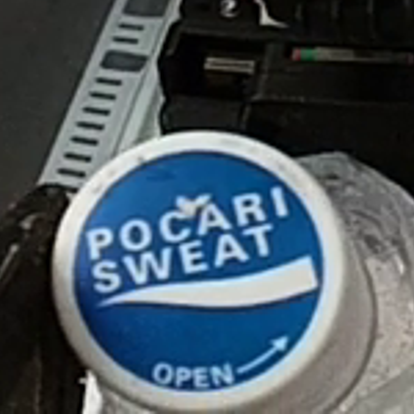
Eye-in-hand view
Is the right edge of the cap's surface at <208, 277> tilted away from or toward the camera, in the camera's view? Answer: toward
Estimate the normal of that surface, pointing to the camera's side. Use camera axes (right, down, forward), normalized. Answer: (-0.28, -0.16, -0.95)
